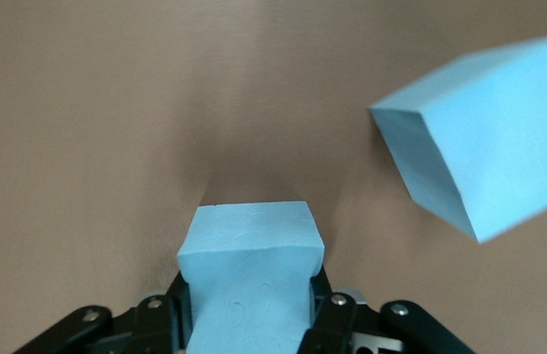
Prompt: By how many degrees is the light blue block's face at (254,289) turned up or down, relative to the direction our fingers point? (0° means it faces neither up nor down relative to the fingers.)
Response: 0 deg

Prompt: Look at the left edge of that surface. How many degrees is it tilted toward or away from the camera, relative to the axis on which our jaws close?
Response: toward by 3 deg

